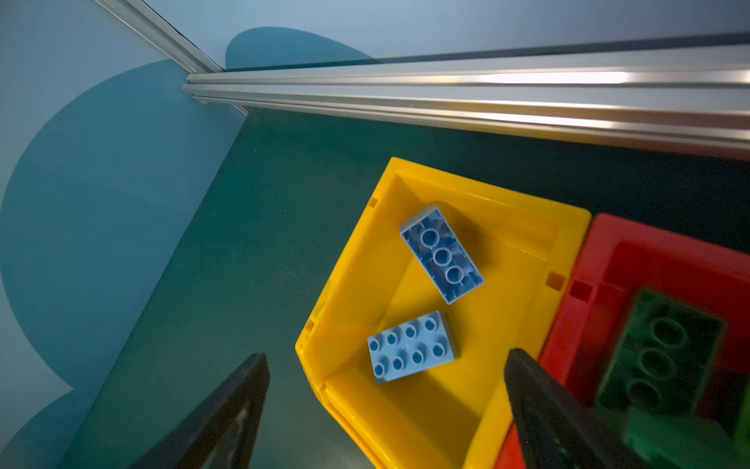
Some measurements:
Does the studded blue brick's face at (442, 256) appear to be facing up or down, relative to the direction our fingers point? up
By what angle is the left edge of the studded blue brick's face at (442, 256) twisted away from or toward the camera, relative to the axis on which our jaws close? away from the camera by 15 degrees
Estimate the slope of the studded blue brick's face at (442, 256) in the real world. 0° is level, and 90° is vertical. 23 degrees
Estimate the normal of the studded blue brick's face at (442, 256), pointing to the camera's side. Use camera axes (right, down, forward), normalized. (-0.25, -0.01, -0.97)
